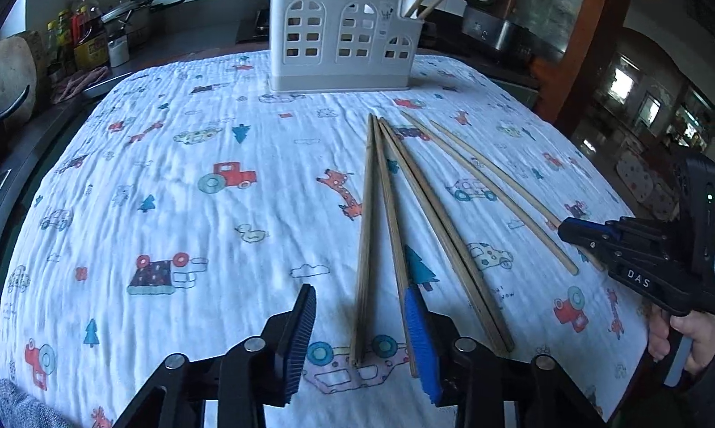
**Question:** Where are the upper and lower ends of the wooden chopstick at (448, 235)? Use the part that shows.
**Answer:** (378, 119) and (506, 354)

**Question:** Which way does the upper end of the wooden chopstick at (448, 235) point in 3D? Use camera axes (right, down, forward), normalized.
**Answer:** (-0.27, -0.74, 0.61)

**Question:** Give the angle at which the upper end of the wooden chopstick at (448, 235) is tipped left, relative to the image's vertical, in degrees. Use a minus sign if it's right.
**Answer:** 29

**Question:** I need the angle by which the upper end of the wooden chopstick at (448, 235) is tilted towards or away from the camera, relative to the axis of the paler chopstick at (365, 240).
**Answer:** towards the camera by 10°

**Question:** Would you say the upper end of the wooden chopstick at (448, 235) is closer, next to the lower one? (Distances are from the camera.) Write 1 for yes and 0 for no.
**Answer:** 0

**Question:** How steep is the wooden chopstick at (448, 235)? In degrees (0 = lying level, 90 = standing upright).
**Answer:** 1°

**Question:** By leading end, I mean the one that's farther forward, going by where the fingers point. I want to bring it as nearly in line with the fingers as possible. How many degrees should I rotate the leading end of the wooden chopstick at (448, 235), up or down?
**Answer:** turn it down by 37°

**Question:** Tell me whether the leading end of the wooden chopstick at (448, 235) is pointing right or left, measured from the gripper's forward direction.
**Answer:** left

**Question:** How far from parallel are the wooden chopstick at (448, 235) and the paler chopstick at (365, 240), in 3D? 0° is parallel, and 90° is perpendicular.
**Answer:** 19°

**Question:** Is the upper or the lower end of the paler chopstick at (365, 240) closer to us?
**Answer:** the lower end

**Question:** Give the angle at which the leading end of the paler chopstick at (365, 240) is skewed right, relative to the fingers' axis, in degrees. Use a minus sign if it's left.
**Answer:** 4

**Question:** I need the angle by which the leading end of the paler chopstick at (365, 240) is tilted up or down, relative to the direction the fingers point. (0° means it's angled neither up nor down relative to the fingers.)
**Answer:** up by 34°

